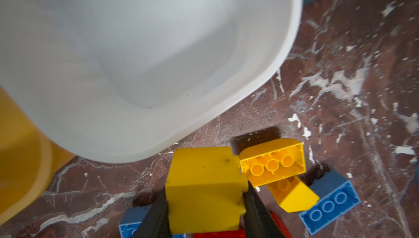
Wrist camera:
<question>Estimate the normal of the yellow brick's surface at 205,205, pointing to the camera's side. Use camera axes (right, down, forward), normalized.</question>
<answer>(0.07, 0.22, -0.97)</answer>
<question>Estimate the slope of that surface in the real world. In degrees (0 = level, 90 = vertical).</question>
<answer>4°.</answer>
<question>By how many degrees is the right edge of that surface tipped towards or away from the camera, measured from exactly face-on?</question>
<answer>Away by 3°.</answer>
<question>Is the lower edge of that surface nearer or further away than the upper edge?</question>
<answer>Further away.</answer>
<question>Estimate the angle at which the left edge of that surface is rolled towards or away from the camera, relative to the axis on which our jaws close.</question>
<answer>Towards by 3°.</answer>
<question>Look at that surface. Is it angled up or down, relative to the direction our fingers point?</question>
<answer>Up.</answer>
